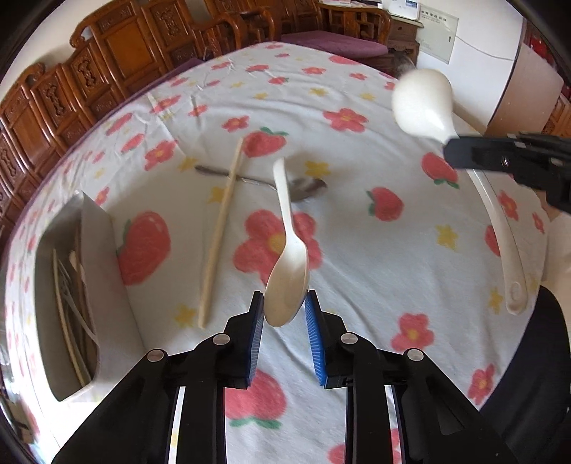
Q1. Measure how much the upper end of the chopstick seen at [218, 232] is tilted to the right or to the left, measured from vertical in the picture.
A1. 13° right

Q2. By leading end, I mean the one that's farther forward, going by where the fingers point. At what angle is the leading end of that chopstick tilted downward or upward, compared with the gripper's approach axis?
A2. 50° up

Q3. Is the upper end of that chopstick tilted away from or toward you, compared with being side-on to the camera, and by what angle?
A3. 30° away

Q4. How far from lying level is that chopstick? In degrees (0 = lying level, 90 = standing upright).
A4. 0°

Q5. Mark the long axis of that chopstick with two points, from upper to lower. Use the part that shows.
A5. [244, 138] and [201, 328]

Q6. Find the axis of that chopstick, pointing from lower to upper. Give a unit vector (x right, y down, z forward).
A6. x=0.07, y=-0.89, z=0.46

